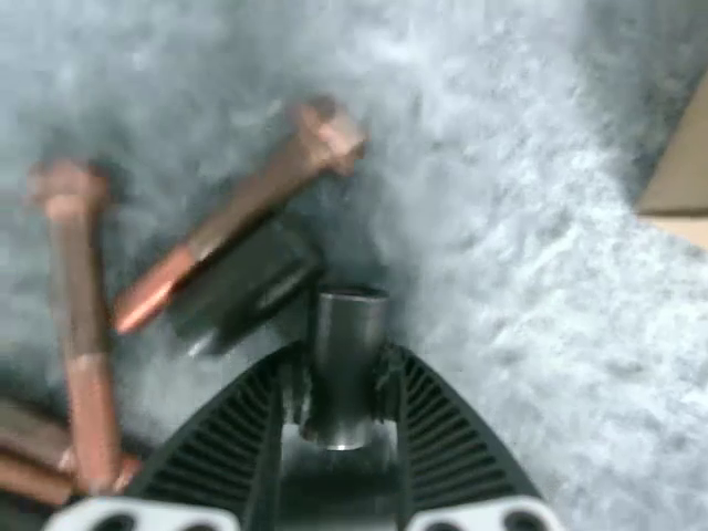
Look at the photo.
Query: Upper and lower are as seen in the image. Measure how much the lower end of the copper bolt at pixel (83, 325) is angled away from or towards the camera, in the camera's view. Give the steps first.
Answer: Ends: lower (102, 493); upper (65, 160)
Axis, upper to lower (right, down, forward): [0.10, 1.00, 0.03]
Result: 5° away.
